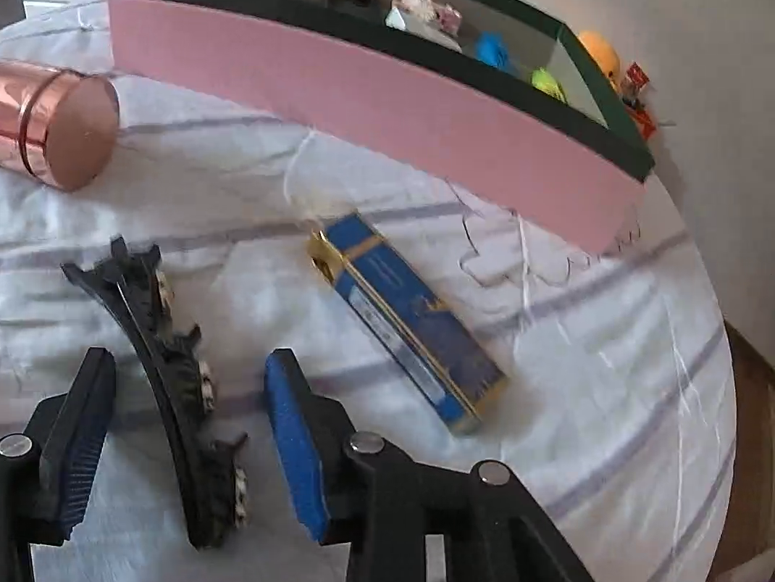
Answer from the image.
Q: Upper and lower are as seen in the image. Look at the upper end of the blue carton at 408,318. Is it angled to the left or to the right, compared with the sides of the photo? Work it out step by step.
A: Ends: upper 323,222; lower 486,417
Result: to the left
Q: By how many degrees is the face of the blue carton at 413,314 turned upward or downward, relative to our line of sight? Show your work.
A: Normal (right, down, forward): x=0.34, y=-0.56, z=-0.76
Result: 34 degrees upward
